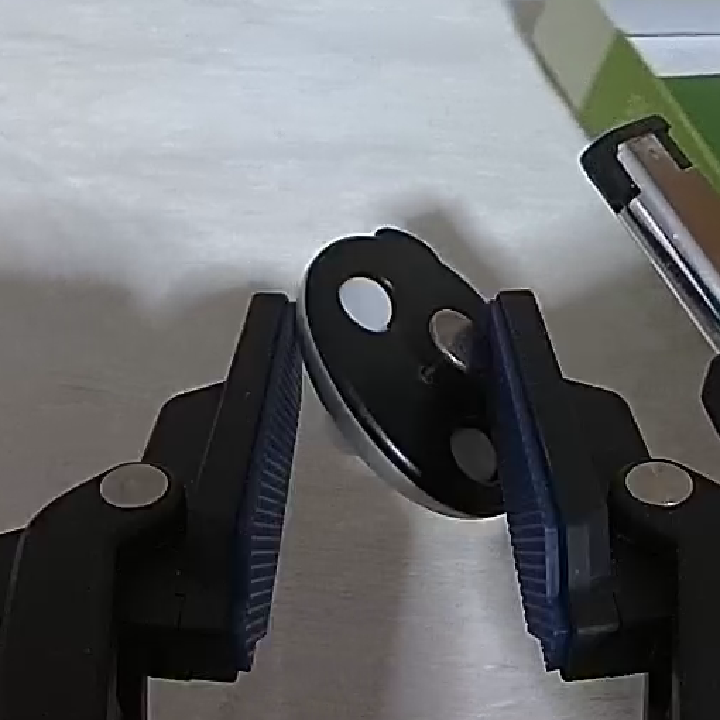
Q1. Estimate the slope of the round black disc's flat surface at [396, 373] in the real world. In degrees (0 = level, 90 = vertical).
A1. 12°

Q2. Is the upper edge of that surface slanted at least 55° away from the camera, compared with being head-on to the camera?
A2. No

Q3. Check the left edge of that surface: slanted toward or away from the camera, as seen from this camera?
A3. Toward the camera

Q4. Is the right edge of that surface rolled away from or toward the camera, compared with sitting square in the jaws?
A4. Away from the camera

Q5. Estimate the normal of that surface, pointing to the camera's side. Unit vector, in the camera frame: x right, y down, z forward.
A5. [0.38, -0.47, -0.80]

